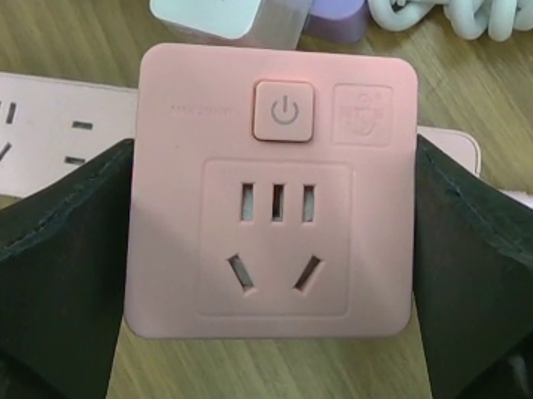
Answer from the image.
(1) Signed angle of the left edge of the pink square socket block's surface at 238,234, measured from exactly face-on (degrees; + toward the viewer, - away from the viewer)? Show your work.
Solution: Normal (right, down, forward): [0.08, 0.08, -0.99]
Result: 2
